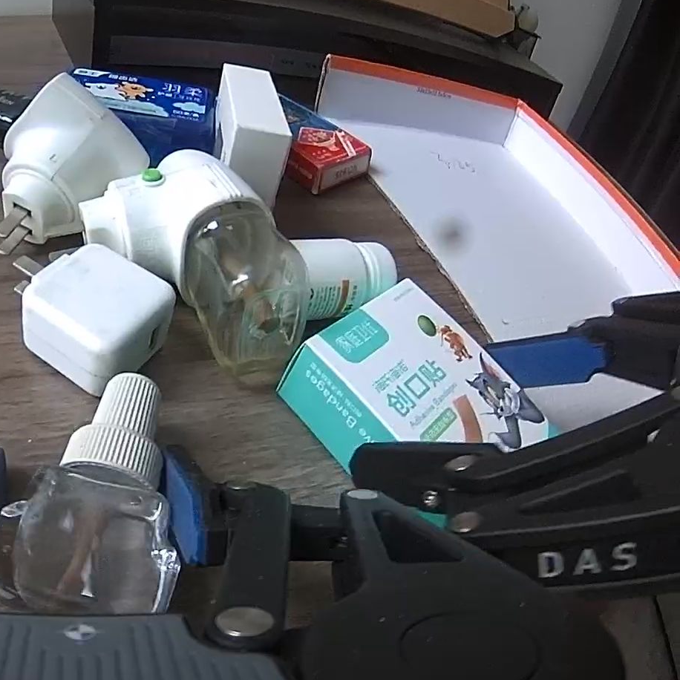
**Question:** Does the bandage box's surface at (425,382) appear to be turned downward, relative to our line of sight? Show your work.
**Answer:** Normal (right, down, forward): x=0.38, y=-0.65, z=-0.66
Result: no

